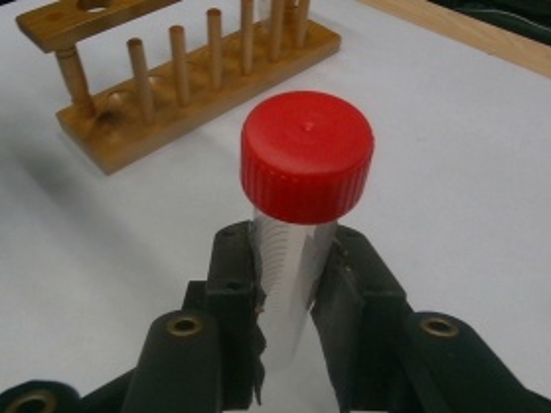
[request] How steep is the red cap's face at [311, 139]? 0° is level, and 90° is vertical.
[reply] 4 deg
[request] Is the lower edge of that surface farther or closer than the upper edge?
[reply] closer
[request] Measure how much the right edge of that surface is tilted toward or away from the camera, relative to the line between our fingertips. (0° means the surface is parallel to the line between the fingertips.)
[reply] 4 deg toward
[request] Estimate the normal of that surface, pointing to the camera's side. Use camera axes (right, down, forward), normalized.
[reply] x=0.00, y=-0.68, z=-0.73
